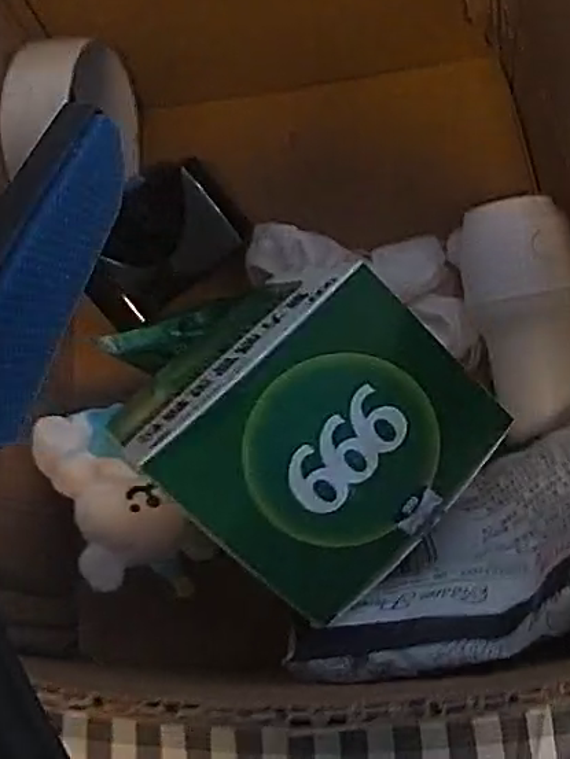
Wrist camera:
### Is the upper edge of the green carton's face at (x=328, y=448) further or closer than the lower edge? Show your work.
Normal (right, down, forward): [0.33, 0.07, -0.94]
Result: closer

